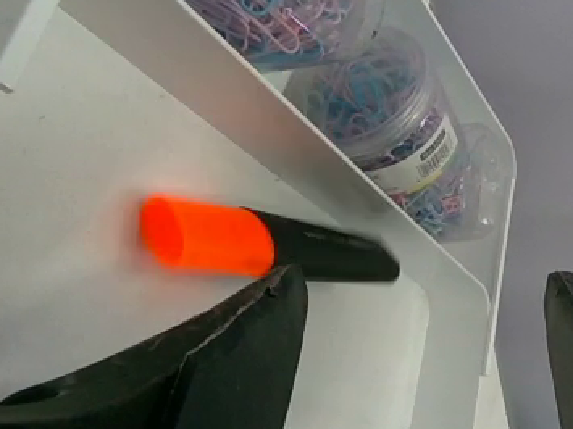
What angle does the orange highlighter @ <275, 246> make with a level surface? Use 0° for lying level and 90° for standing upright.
6°.
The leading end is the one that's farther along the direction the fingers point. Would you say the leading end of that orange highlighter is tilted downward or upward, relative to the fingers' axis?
Down.
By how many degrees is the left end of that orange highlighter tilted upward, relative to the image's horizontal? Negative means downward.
8
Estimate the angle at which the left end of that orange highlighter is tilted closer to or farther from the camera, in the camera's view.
Closer by 47°.
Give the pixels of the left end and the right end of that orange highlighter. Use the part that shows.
<137, 227> and <400, 264>
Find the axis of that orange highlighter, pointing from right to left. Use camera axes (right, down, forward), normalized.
[-0.69, -0.14, -0.71]
